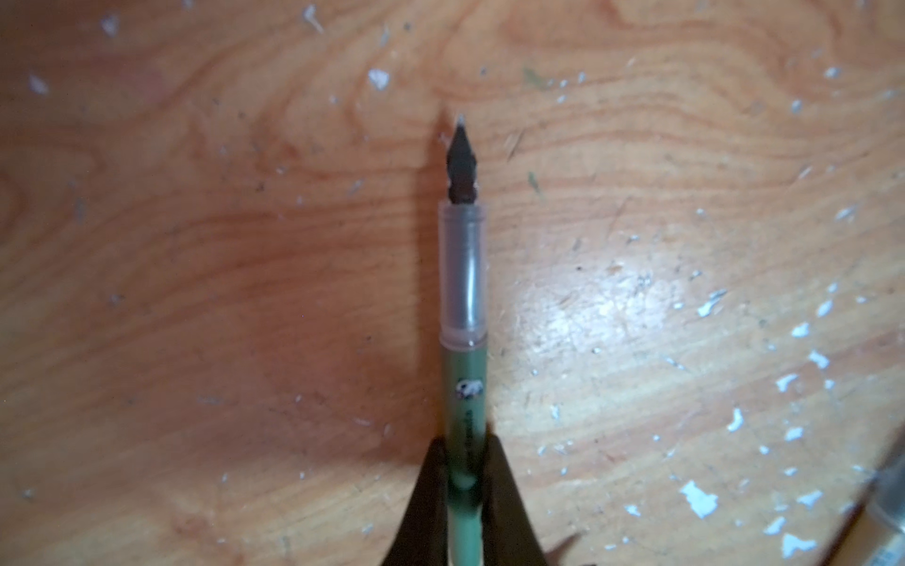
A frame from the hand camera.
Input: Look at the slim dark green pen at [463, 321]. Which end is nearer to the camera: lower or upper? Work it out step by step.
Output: Ends: upper [461, 116]; lower [466, 565]
Axis, lower to upper (right, down, forward): (-0.02, -0.96, -0.28)
Result: upper
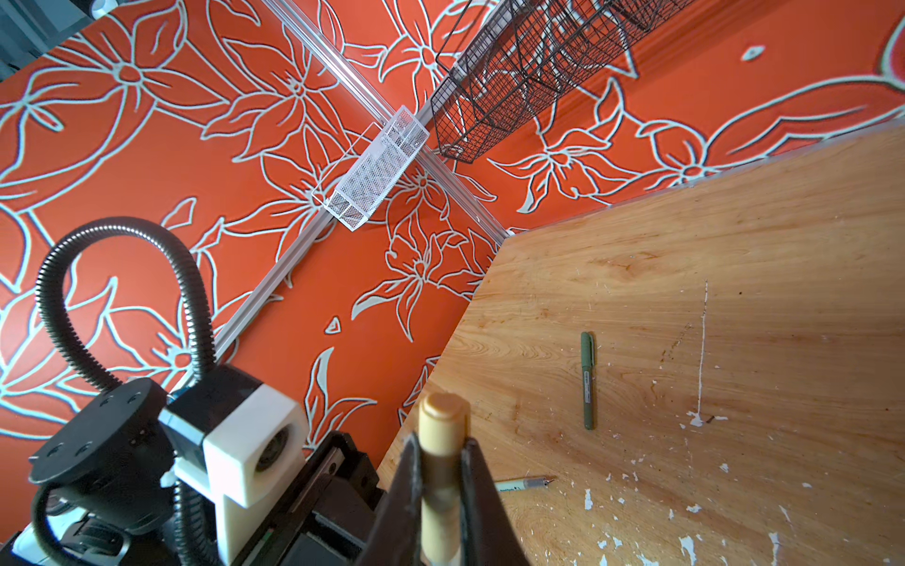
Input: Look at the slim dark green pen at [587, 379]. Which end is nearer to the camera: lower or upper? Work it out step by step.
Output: Ends: upper [587, 331]; lower [588, 429]
Axis, lower to upper (right, down, forward): (0.27, -0.72, 0.64)
Result: lower
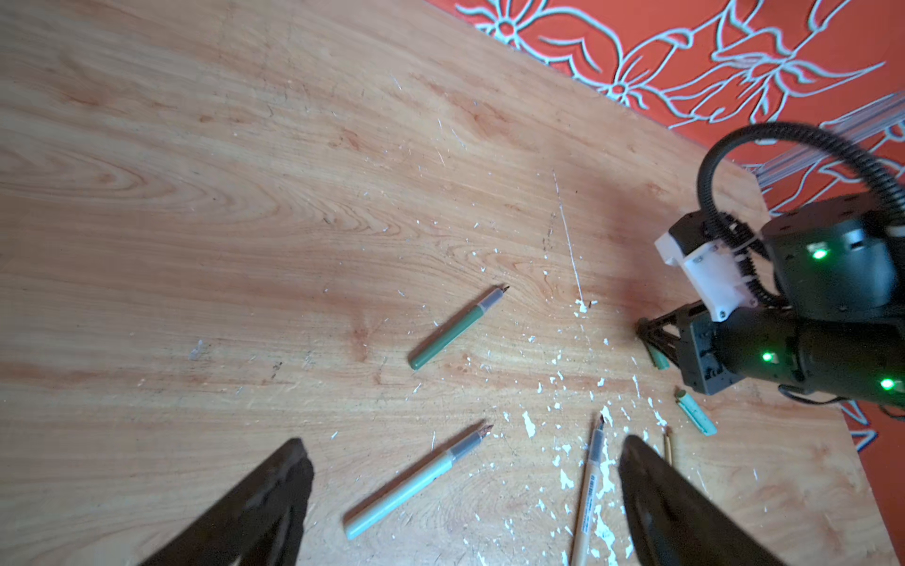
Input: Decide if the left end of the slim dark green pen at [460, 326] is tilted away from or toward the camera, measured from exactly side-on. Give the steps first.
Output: Ends: left [411, 368]; right [507, 285]
Axis, right to left (right, down, forward): (-0.72, 0.51, -0.47)
Result: toward
